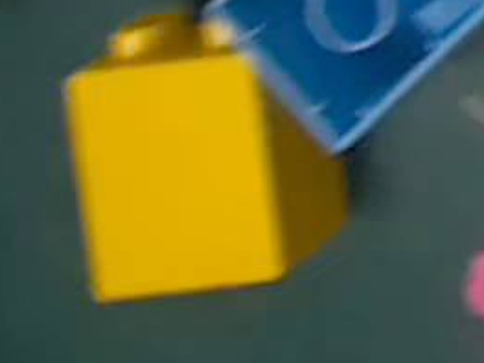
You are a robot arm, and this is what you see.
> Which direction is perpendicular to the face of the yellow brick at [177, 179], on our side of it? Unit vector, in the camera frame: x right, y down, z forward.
x=-0.60, y=0.44, z=-0.67
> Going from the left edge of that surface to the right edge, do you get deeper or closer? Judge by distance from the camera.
Closer
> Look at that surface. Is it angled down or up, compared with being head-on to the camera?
Down
